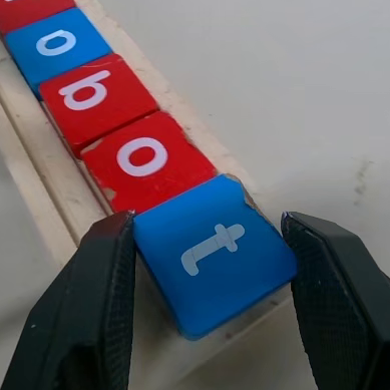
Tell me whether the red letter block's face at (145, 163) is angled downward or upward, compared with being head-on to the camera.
up
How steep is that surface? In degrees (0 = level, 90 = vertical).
1°
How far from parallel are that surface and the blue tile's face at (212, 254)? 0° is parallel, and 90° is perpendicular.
4°
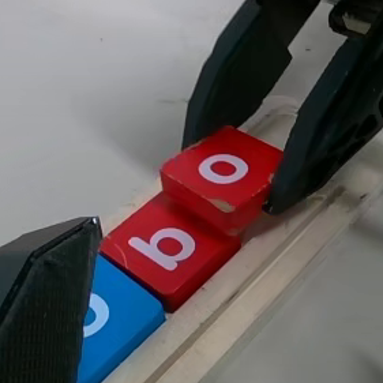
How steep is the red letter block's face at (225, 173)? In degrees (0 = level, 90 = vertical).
1°
